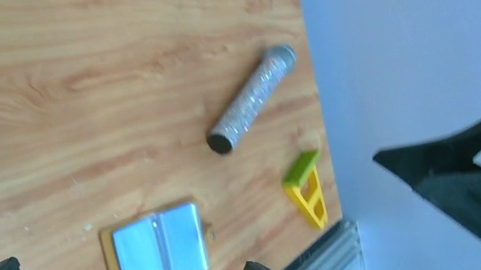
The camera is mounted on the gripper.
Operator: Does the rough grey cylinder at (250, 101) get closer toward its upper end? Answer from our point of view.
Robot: no
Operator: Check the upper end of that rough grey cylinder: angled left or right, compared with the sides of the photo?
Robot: right
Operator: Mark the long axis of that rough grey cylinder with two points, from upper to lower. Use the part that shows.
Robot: (289, 46) and (214, 150)
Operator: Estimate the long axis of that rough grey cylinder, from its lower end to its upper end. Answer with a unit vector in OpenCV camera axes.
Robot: (0.41, -0.61, 0.68)
